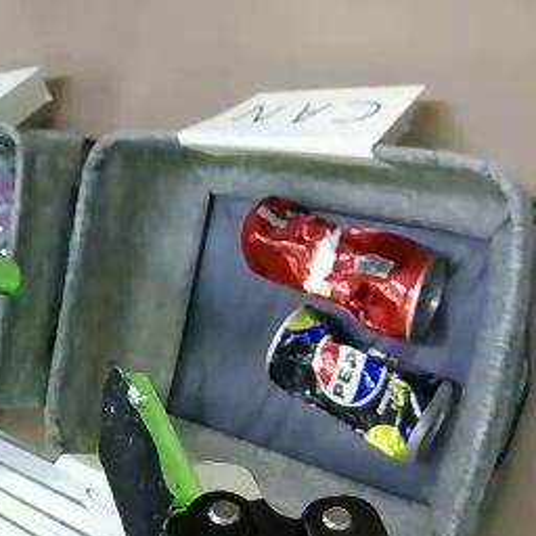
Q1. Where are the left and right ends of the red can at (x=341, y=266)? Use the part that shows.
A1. (x=242, y=227) and (x=438, y=306)

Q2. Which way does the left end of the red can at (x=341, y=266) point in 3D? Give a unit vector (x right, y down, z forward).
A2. (-0.80, -0.33, 0.50)

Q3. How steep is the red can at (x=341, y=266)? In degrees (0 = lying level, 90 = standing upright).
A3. 3°

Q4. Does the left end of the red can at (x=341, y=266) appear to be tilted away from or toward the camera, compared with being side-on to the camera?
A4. Away from the camera

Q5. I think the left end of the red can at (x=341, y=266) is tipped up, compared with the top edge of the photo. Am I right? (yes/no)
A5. Yes

